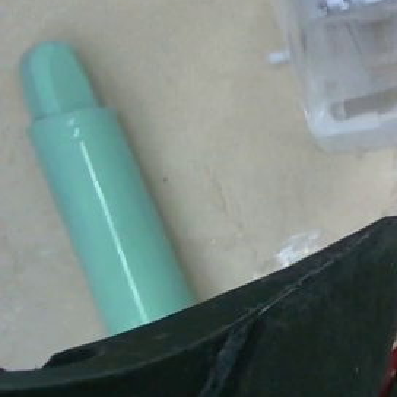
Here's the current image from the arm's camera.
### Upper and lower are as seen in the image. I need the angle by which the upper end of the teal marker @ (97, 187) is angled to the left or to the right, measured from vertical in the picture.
22 degrees left.

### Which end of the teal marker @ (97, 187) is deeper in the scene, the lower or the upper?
Upper.

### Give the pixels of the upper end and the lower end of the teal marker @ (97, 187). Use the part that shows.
(38, 43) and (151, 321)

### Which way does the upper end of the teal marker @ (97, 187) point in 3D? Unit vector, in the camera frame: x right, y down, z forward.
[-0.33, -0.94, 0.09]

